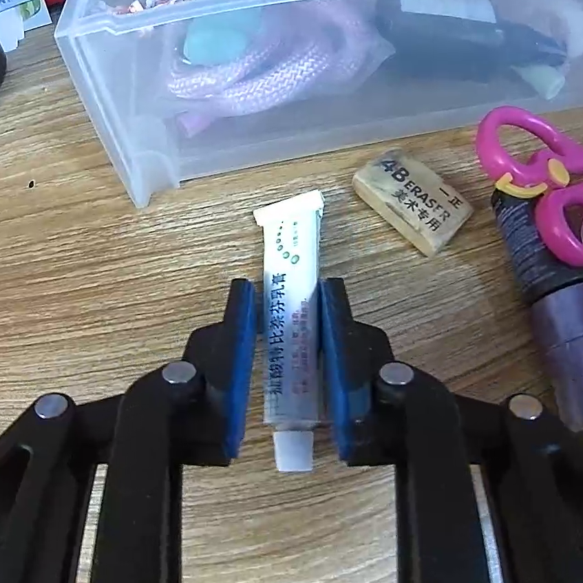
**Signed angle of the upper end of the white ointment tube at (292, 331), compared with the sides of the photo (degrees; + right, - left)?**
0

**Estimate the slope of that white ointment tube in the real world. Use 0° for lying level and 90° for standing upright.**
1°

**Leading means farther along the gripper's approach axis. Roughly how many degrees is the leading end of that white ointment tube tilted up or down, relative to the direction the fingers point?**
Up by 40°

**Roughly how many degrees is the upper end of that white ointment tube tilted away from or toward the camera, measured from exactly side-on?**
Away by 17°

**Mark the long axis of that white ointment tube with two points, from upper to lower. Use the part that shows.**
(291, 190) and (292, 471)

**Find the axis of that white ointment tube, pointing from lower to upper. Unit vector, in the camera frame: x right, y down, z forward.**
x=-0.01, y=-0.94, z=0.35

